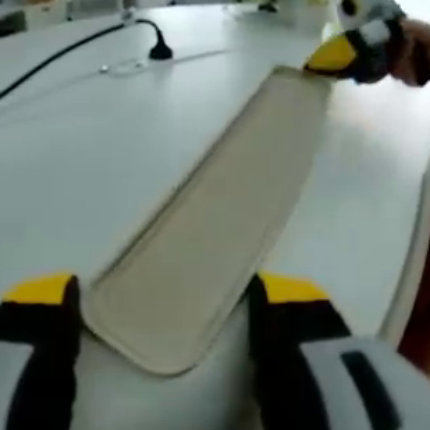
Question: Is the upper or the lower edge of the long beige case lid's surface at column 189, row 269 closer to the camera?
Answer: the lower edge

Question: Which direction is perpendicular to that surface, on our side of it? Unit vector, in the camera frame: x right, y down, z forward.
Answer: (0.11, -0.66, -0.75)

